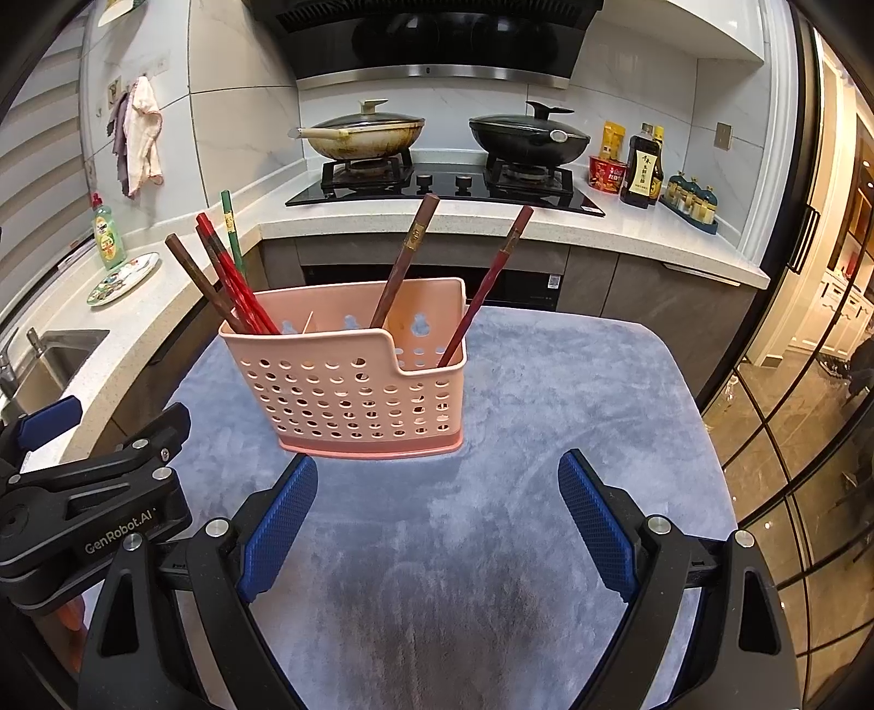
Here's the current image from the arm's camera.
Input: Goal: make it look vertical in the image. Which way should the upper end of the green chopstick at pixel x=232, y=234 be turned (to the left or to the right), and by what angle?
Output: turn it 12° right
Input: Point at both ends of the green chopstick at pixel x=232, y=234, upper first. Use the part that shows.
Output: x=224, y=190 and x=242, y=278
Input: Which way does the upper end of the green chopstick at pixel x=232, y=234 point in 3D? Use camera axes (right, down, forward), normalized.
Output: (-0.17, -0.91, -0.37)
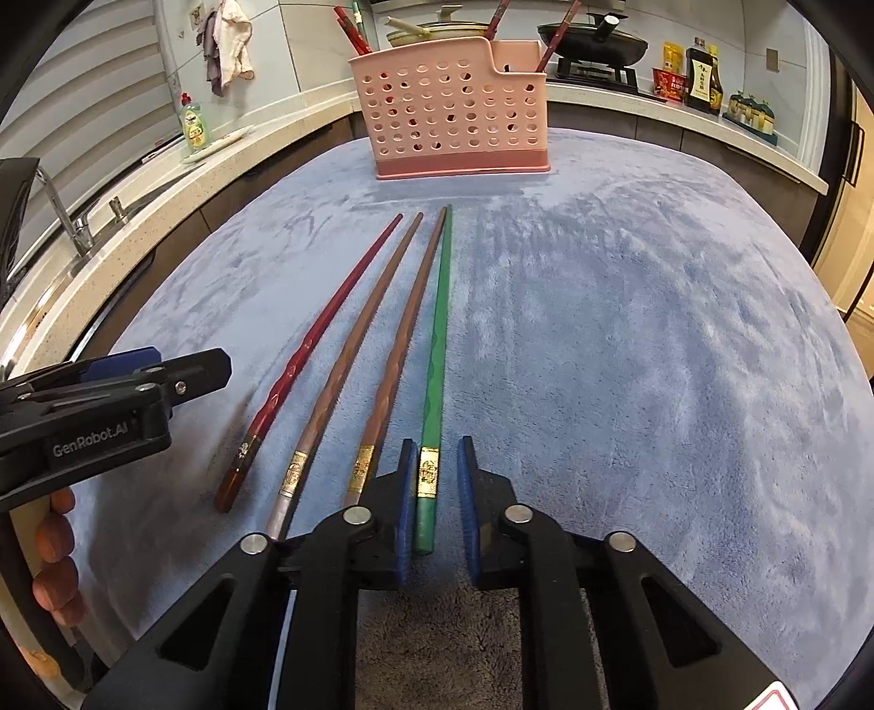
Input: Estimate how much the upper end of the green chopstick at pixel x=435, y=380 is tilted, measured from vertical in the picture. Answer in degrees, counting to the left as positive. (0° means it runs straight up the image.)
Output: -5
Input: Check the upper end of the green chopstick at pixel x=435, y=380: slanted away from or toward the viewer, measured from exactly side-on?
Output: away
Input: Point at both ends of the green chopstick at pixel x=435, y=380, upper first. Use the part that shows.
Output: x=449, y=205 and x=422, y=554
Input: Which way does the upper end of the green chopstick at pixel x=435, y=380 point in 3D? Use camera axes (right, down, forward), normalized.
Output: (0.06, -0.75, 0.65)
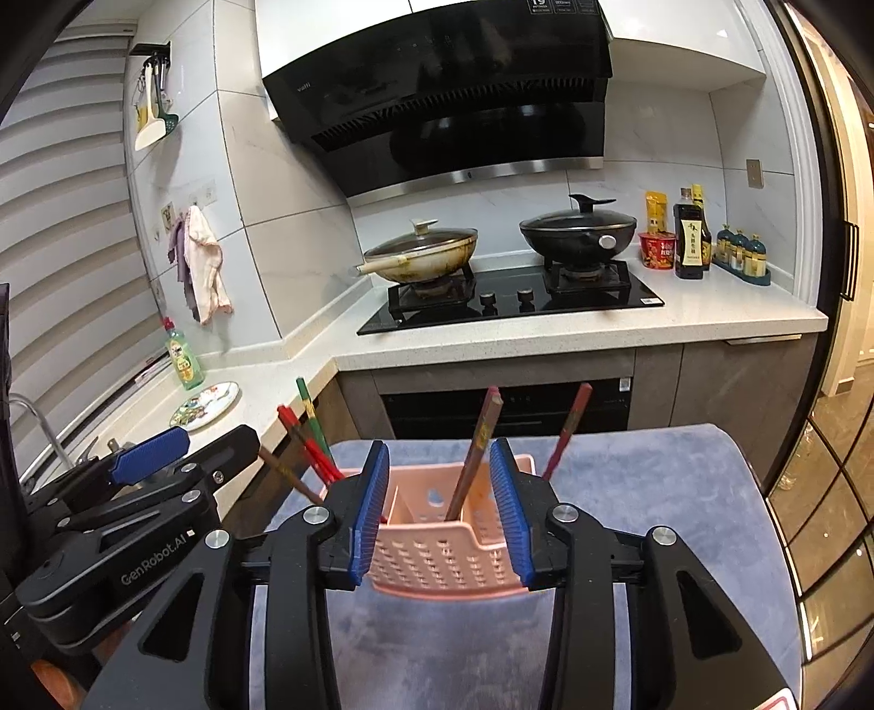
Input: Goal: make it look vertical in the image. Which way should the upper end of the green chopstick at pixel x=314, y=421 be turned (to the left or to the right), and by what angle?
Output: turn it 20° right
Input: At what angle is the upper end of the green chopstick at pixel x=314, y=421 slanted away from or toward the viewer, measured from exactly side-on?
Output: 4° toward
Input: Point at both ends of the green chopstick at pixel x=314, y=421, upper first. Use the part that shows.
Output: x=298, y=377 and x=330, y=464
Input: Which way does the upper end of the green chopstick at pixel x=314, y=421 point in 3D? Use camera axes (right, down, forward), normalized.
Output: (-0.33, -0.94, 0.00)
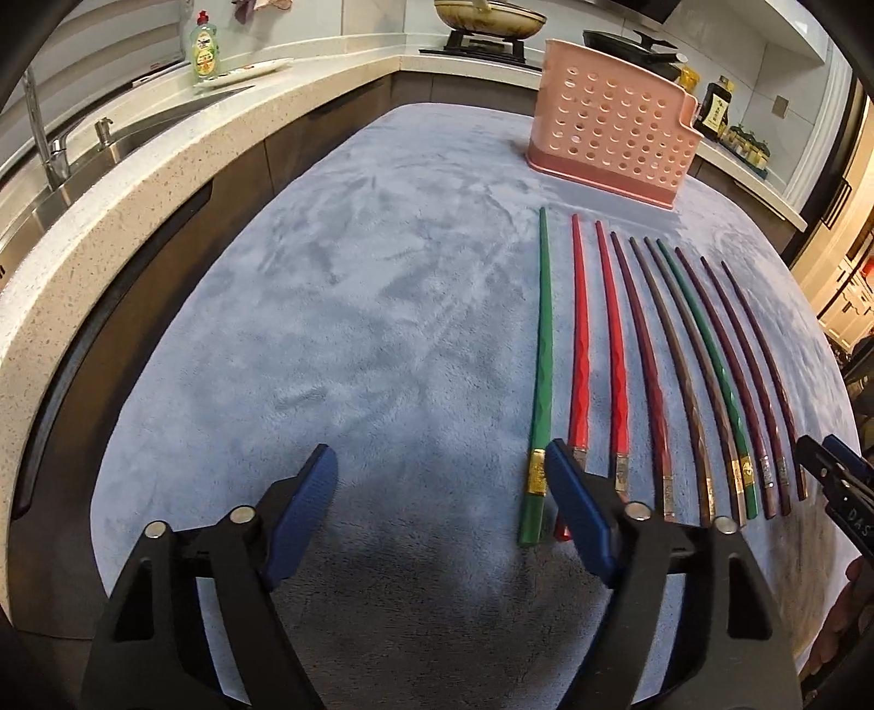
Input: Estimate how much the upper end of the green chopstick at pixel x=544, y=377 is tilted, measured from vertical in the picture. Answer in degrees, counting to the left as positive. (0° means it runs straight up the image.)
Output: -3
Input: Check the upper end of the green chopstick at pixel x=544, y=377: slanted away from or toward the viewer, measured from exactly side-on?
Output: away
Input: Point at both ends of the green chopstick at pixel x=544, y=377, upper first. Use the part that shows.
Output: x=542, y=207 and x=527, y=545
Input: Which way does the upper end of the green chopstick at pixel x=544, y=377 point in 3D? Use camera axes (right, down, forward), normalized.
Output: (0.21, -0.79, 0.57)
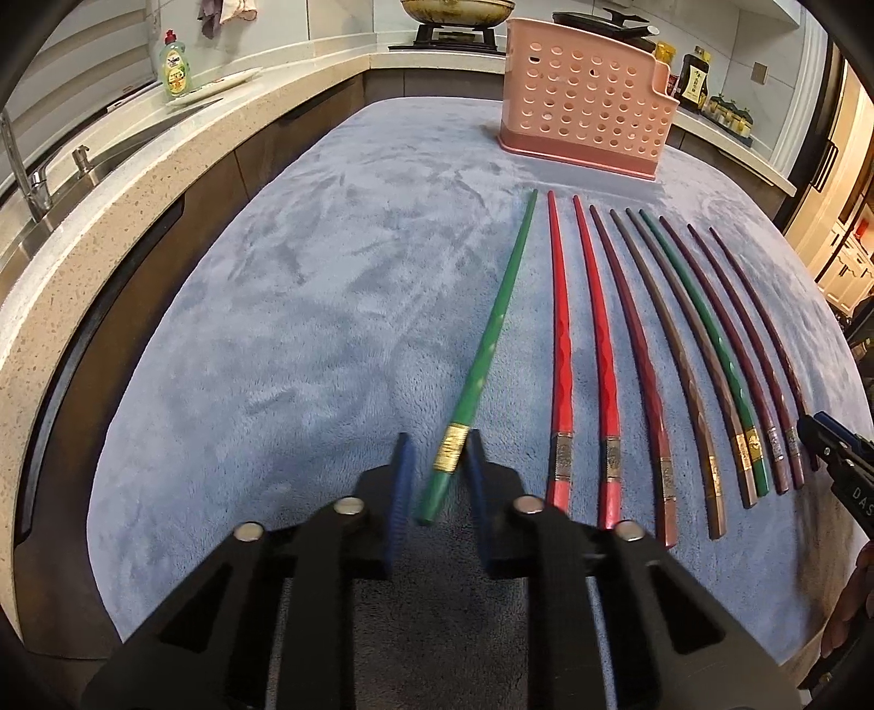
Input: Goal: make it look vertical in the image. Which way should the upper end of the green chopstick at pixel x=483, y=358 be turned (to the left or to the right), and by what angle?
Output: turn it 19° left
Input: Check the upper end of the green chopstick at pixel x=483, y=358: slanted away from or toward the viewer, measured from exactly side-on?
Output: away
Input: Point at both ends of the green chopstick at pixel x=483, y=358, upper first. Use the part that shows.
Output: x=535, y=189 and x=422, y=524
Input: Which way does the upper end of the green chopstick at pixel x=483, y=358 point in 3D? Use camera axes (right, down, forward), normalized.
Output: (0.34, -0.77, 0.53)
